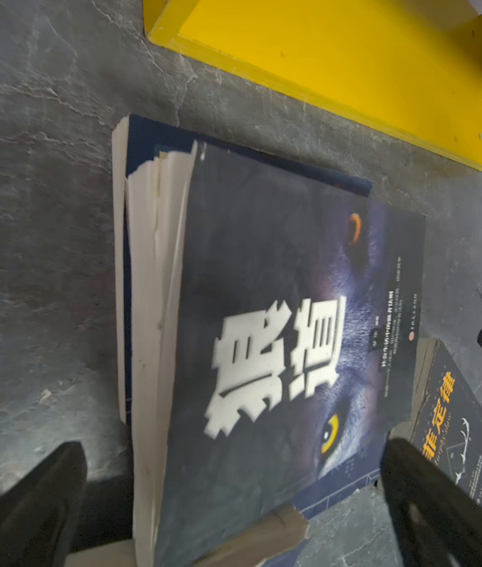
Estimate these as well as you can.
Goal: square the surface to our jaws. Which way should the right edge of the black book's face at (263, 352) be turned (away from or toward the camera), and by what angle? turn it 39° toward the camera
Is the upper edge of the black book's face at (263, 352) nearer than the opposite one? yes
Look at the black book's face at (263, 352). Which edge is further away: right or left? the right edge
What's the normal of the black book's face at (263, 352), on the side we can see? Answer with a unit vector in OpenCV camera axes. x=0.68, y=0.18, z=-0.71
